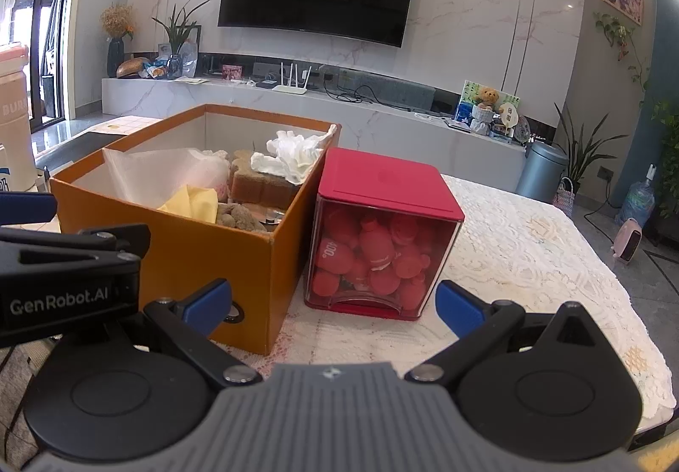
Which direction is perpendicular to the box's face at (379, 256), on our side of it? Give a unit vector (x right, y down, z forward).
x=-0.07, y=0.49, z=-0.87
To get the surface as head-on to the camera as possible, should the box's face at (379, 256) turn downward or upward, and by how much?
turn it 33° upward
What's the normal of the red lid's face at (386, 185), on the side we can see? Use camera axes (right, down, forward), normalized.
x=0.16, y=-0.81, z=-0.56
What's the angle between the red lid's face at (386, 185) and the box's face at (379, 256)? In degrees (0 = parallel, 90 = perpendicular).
86°
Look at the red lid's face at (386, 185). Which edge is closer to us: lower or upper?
the lower edge
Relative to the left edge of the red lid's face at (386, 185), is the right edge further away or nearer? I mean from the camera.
further away
